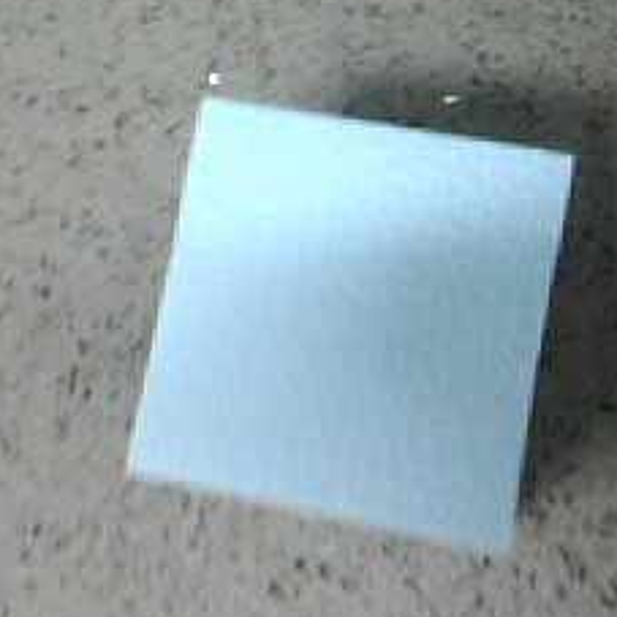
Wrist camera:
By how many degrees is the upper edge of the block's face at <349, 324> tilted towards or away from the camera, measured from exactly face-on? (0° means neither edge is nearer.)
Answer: 6° away from the camera.
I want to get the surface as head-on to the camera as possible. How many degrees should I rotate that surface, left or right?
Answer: Turn it 7° right.
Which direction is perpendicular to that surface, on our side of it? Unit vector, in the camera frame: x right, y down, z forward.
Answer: (-0.15, -0.11, -0.98)
